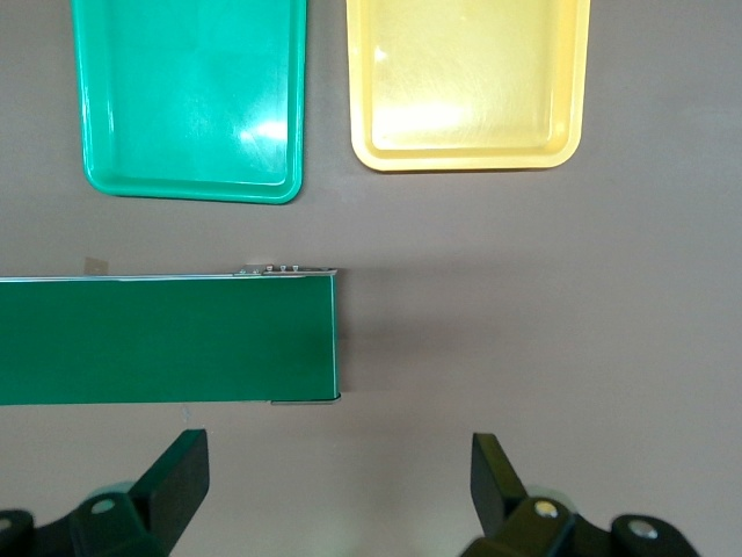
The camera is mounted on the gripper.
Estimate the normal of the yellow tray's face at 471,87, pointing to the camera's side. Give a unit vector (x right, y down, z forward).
(0.01, 0.20, -0.98)

